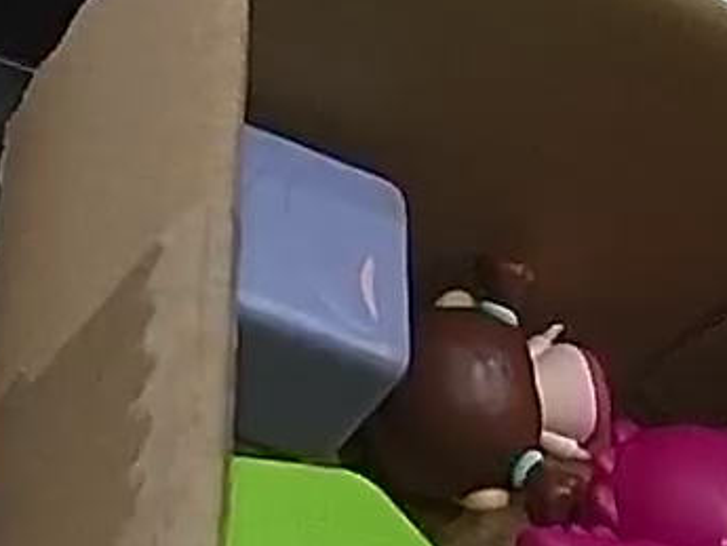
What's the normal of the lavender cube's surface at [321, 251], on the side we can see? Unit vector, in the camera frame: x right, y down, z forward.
[0.54, -0.51, -0.67]
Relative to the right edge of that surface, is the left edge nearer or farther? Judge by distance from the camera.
Nearer
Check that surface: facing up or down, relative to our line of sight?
Up
